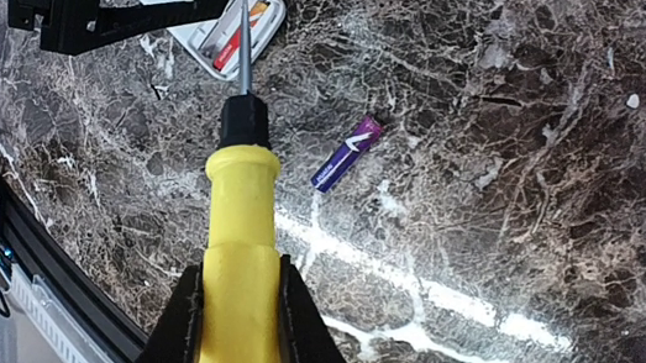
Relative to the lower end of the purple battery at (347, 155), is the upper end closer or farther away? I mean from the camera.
Closer
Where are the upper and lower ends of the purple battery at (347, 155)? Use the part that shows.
(376, 121) and (317, 188)
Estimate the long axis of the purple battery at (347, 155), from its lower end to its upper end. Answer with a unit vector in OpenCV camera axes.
[0.61, -0.67, -0.42]
